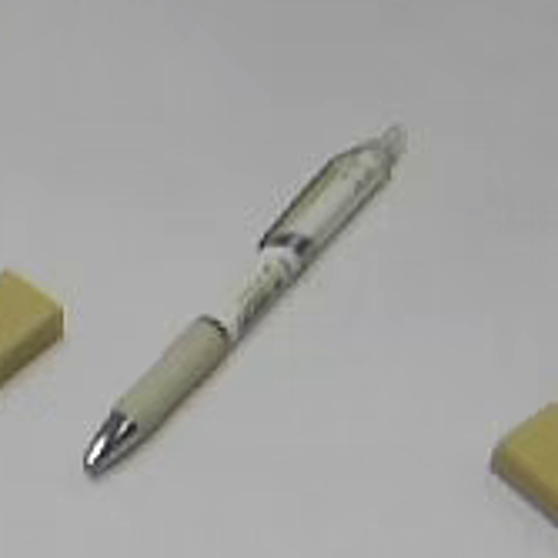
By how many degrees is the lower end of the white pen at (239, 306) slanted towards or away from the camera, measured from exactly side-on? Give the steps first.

Ends: lower (90, 474); upper (400, 126)
Axis, upper to lower (right, down, forward): [-0.52, 0.58, -0.63]
Result: 38 degrees towards the camera

